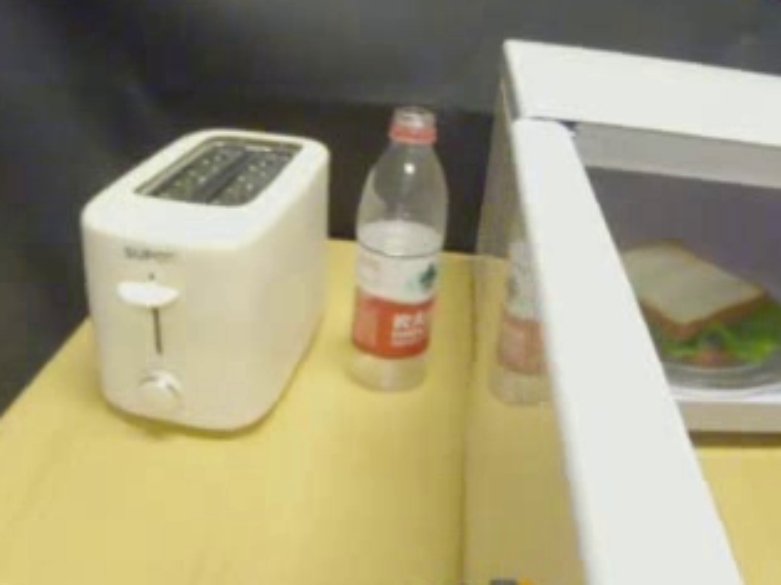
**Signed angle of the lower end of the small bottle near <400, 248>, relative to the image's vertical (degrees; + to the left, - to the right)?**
6

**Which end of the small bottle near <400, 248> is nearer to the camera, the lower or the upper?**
The upper end.

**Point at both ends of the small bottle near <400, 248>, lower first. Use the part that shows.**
<386, 390> and <415, 107>

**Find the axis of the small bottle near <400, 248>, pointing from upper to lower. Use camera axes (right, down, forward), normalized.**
x=-0.08, y=0.96, z=0.28

